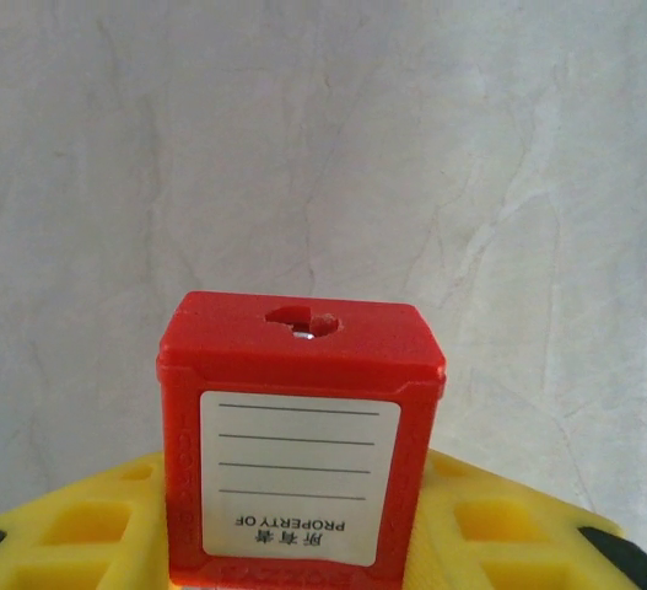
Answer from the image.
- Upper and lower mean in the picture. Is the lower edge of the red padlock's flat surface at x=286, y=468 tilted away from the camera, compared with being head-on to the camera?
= yes
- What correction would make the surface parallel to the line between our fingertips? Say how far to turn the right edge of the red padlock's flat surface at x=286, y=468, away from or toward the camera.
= turn it away from the camera by 1 deg
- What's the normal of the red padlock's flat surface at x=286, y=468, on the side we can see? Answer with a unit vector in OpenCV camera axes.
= x=0.06, y=0.33, z=-0.94
